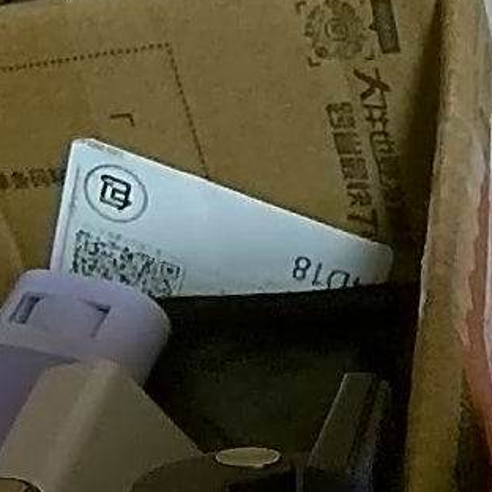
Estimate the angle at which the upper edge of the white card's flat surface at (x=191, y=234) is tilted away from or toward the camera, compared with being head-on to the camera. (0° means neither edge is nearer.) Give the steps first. Normal (right, down, forward): x=-0.26, y=0.52, z=-0.81
Result: 33 degrees toward
